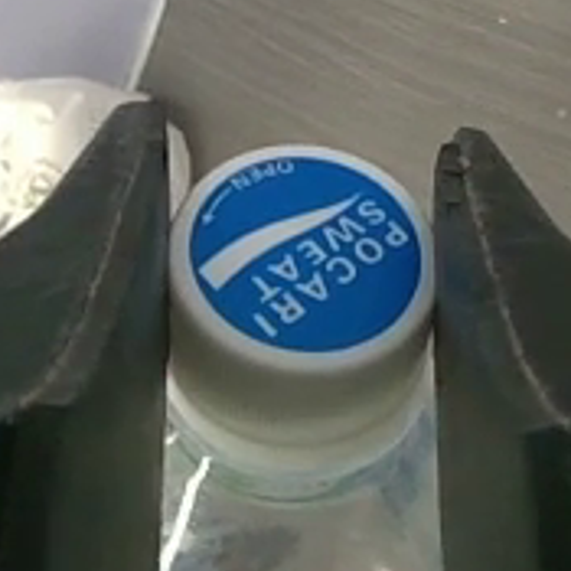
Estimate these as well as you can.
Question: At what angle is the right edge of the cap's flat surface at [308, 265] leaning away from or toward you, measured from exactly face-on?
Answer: away from me by 5 deg

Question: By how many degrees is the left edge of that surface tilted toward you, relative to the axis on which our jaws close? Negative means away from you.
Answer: 4

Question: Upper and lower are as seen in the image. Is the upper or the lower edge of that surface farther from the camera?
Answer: the upper edge

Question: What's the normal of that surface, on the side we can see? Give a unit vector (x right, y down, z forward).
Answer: [0.06, -0.55, -0.83]

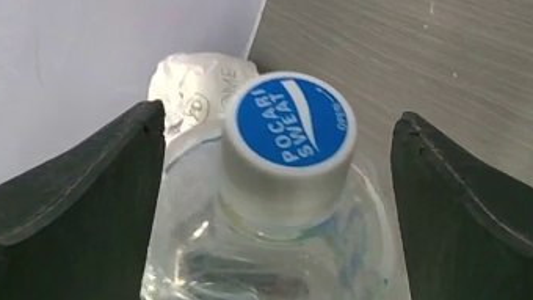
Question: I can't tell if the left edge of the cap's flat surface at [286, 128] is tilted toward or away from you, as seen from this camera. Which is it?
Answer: toward me

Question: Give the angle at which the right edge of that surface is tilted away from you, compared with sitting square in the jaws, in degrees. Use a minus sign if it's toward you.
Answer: 7

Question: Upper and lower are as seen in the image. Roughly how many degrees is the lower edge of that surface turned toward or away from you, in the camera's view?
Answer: toward me by 32 deg

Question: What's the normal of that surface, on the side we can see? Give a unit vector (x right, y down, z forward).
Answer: [0.09, -0.50, -0.86]

